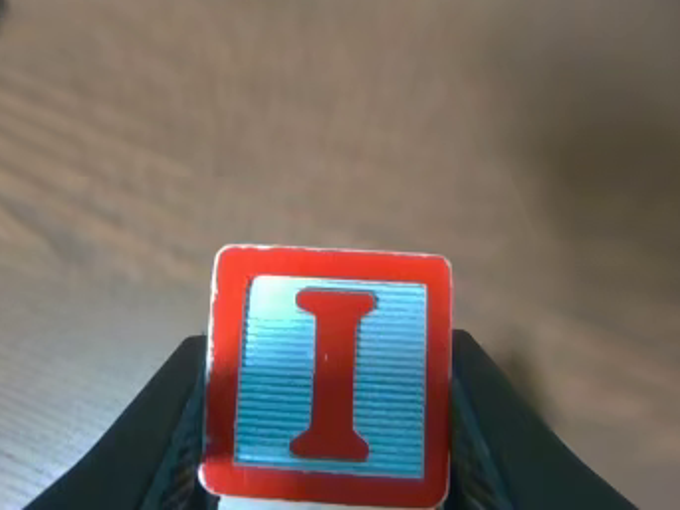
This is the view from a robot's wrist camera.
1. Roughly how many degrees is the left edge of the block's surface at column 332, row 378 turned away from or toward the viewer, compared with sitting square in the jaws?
away from the viewer by 4 deg
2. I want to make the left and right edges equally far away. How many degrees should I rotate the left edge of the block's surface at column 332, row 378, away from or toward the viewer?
turn it toward the viewer by 3 deg
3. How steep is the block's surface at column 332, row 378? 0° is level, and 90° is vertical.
9 deg
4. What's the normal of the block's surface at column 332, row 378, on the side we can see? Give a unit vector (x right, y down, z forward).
x=-0.04, y=-0.01, z=-1.00
